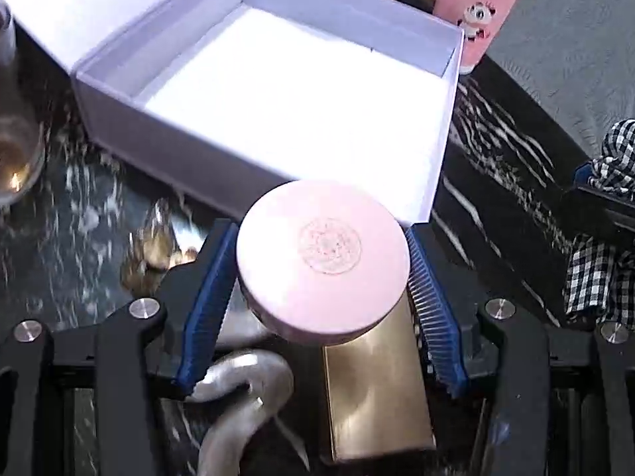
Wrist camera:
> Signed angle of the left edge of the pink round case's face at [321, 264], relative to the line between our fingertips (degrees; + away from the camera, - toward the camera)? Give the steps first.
Normal (right, down, forward): (0.13, -0.45, -0.89)
Line between the fingertips: (1.00, 0.00, 0.01)
Result: -7
